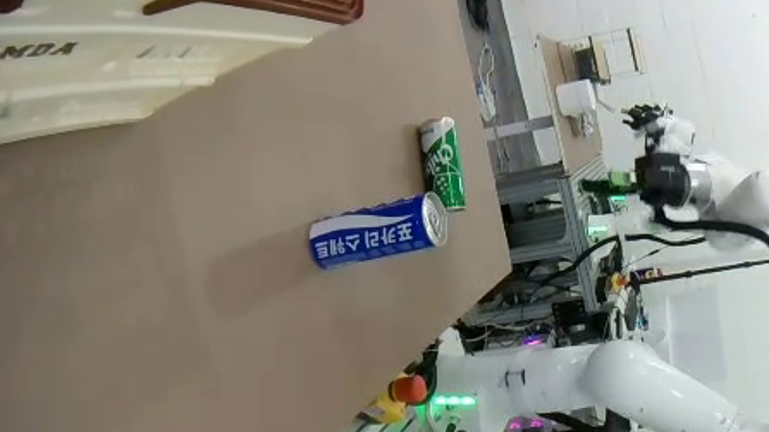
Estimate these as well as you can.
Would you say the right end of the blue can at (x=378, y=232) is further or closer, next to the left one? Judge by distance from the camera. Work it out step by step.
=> Ends: right (x=446, y=218); left (x=310, y=248)
Axis, left to right (right, down, forward): [0.89, -0.19, -0.42]
Result: Closer.
